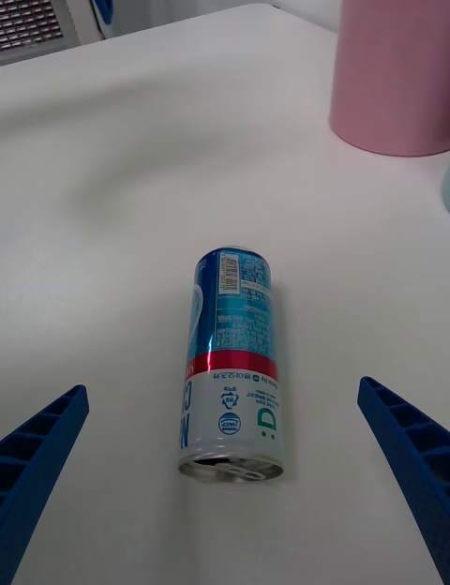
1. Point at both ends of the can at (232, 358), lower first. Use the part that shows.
(230, 481) and (234, 247)
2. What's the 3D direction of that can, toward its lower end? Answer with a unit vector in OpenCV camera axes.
(-0.03, 0.80, -0.60)
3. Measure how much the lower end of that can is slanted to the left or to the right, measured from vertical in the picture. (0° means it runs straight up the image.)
1 degree left
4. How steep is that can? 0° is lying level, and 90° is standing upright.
1 degree
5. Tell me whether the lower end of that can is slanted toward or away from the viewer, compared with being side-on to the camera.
Toward
